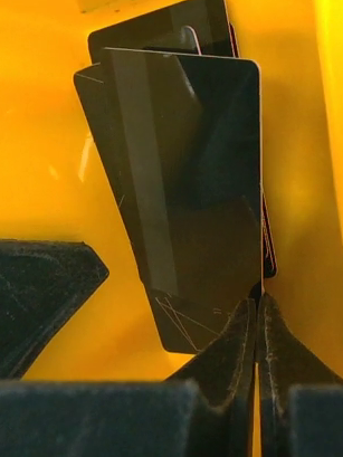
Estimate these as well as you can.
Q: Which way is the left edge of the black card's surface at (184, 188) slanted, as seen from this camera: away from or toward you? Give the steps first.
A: Normal (right, down, forward): x=-0.52, y=0.37, z=-0.77
Result: Away.
